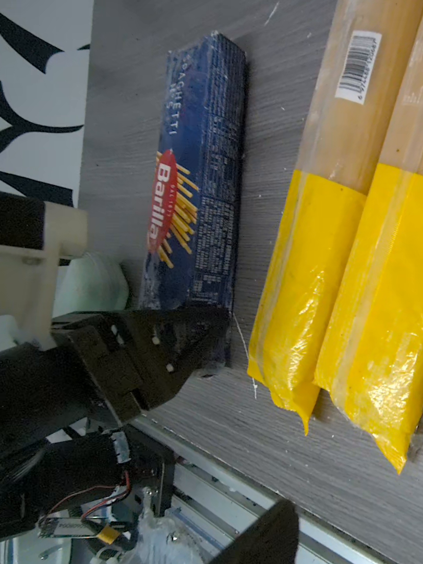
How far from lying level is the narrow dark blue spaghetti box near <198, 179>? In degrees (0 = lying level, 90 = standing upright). 0 degrees
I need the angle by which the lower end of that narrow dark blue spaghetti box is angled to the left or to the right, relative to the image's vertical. 5 degrees left
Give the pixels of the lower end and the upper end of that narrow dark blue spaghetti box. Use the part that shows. <186, 311> and <212, 29>
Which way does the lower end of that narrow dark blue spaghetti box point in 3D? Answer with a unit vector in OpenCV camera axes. x=-0.10, y=0.99, z=0.00
